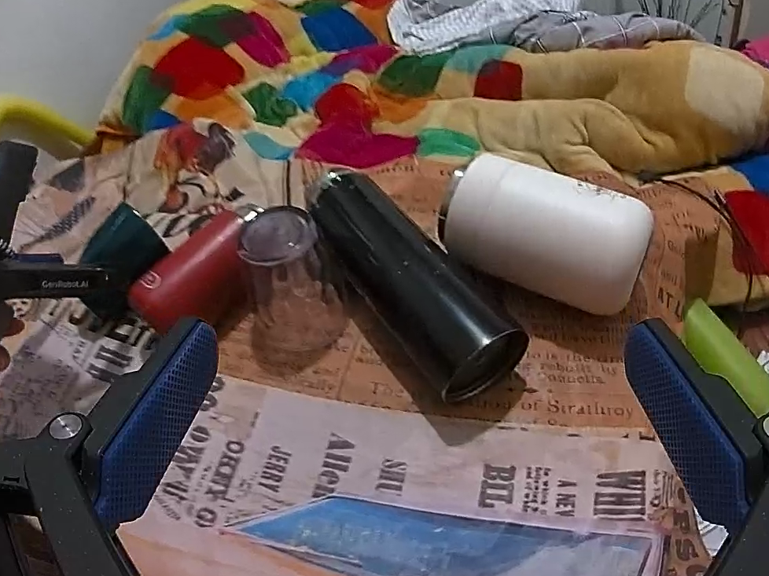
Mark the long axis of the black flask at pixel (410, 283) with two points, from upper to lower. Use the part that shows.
(325, 179) and (497, 385)
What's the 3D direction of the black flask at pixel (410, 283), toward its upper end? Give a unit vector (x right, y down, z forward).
(-0.50, -0.64, 0.58)
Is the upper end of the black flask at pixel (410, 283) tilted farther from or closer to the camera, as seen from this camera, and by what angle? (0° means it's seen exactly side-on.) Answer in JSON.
{"direction": "farther", "degrees": 37}
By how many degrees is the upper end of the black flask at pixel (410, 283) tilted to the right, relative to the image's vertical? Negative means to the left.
-40
